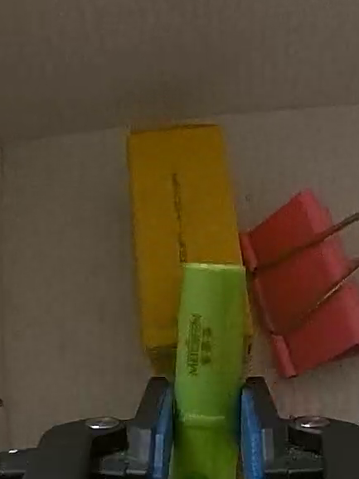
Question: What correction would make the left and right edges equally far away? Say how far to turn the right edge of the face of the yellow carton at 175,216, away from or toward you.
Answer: Turn it away from me by 3°.

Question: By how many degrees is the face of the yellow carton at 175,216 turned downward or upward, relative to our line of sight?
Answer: Up by 24°.

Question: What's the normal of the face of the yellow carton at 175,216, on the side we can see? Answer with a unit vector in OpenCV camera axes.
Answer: [-0.04, -0.37, -0.93]

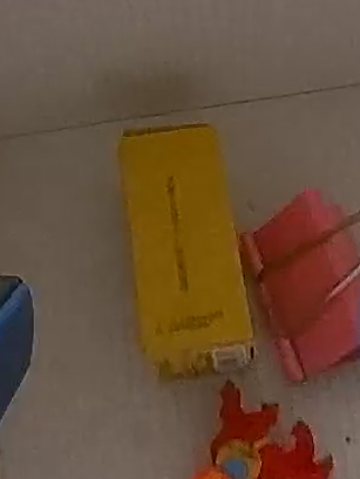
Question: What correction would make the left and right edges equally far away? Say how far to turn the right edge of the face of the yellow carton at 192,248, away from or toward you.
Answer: Turn it away from me by 5°.

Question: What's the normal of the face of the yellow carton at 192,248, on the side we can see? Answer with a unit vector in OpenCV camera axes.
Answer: [-0.09, -0.36, -0.93]

